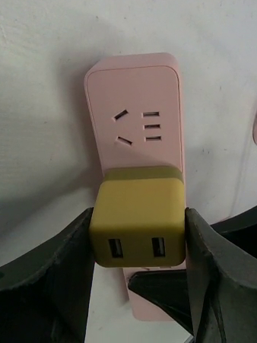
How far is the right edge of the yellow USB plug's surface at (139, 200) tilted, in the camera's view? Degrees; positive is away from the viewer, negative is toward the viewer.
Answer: -7
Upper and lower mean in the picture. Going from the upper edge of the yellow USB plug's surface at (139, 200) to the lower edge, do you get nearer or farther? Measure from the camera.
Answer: nearer
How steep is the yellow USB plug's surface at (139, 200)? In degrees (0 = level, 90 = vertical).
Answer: 86°
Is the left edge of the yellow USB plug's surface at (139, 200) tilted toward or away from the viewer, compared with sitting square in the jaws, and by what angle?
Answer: away by 3°
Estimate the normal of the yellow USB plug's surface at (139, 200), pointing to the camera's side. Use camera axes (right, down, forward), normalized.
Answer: [-0.11, -0.78, -0.62]
